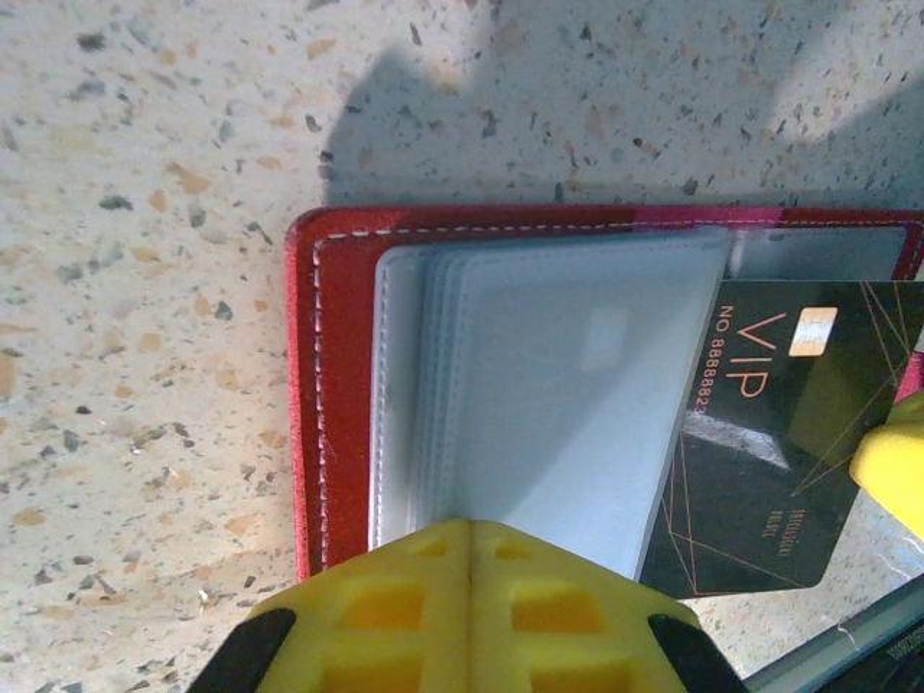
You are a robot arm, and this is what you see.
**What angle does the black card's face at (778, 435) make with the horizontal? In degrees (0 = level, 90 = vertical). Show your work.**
Normal (right, down, forward): (0.29, 0.40, -0.87)
Up: (0.48, 0.38, -0.79)
Result: 12 degrees.

